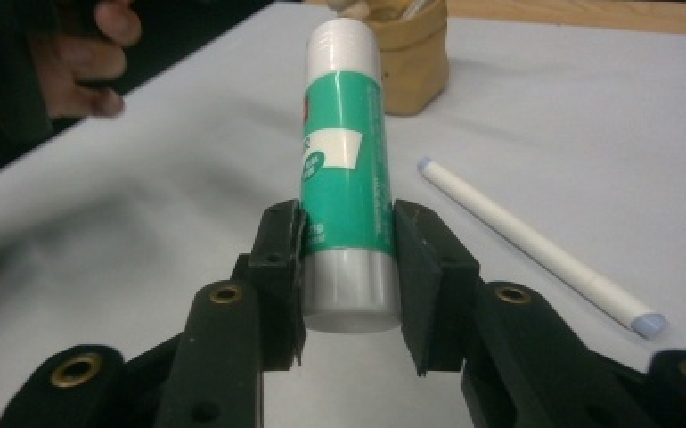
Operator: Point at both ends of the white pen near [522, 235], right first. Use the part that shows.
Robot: [658, 331] and [419, 161]
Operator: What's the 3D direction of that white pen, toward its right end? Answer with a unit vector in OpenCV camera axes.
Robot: [0.51, 0.55, -0.66]
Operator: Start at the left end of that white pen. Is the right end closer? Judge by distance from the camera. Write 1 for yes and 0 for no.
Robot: 1
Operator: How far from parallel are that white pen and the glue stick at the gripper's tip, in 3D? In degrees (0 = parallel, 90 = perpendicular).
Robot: 36°
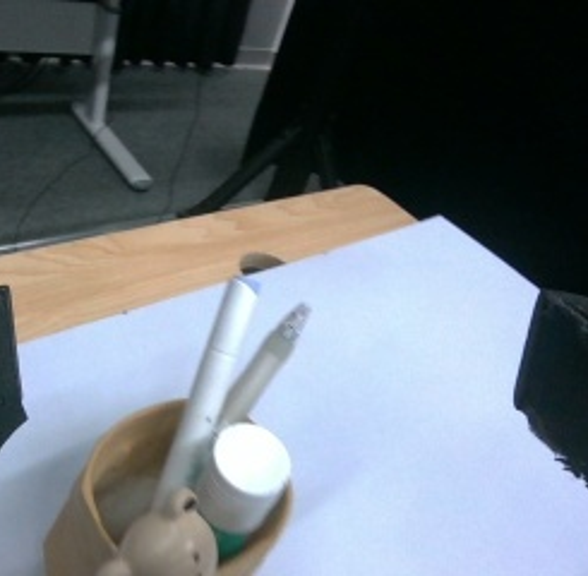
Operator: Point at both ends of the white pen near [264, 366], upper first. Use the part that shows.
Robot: [306, 306] and [221, 427]
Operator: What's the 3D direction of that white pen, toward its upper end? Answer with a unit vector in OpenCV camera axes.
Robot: [0.56, -0.81, 0.16]
